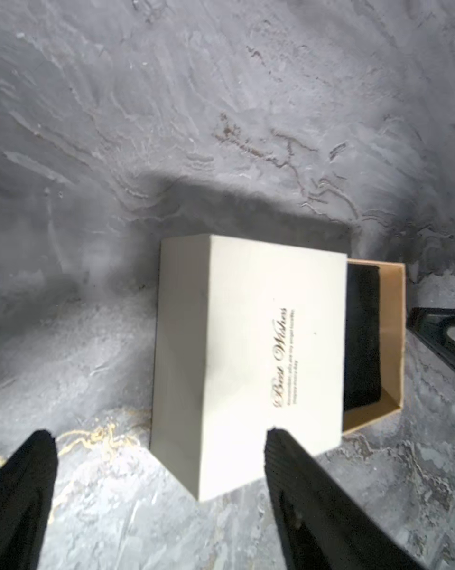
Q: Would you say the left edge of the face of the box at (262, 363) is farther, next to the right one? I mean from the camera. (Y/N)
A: N
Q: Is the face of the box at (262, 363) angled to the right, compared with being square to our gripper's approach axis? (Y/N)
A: Y
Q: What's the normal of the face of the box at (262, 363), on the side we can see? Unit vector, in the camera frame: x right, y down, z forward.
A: [0.67, 0.03, -0.74]
